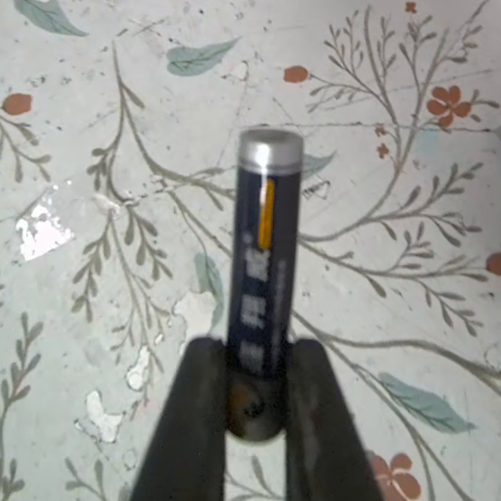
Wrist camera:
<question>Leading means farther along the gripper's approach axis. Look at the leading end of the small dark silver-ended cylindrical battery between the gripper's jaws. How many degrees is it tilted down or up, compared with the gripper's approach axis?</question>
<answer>Up by 71 deg.</answer>
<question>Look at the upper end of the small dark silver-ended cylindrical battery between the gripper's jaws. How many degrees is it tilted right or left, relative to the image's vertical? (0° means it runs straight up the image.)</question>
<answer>Right by 4 deg.</answer>
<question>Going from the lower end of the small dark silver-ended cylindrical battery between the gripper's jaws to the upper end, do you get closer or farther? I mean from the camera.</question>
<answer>Closer.</answer>
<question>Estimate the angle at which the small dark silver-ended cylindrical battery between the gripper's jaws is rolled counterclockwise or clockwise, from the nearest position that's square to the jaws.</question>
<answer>Clockwise by 4 deg.</answer>
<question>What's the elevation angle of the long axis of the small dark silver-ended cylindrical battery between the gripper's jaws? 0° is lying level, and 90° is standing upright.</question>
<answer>19 deg.</answer>
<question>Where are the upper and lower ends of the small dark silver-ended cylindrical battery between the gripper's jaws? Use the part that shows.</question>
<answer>(x=271, y=128) and (x=250, y=440)</answer>
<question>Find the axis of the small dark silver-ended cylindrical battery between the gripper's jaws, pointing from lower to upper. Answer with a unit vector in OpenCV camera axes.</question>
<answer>[0.06, -0.89, -0.45]</answer>
